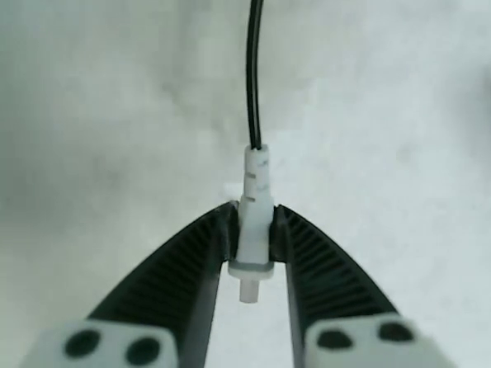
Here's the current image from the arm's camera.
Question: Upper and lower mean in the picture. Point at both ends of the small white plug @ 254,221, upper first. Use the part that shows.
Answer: 258,145 and 250,302

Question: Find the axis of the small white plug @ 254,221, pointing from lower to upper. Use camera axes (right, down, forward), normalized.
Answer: (0.05, -0.99, -0.15)

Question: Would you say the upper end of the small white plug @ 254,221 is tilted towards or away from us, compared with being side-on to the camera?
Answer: Towards us

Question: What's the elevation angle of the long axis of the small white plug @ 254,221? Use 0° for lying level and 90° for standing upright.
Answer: 23°

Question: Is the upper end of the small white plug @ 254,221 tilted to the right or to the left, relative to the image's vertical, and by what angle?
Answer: To the right by 3°

